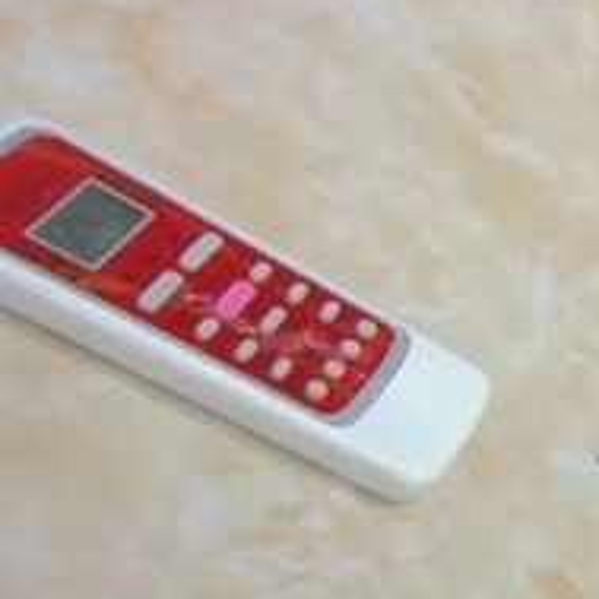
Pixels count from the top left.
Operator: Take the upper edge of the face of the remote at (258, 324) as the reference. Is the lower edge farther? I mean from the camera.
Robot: No.
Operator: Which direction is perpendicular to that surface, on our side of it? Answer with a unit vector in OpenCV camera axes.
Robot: (0.32, -0.54, -0.78)
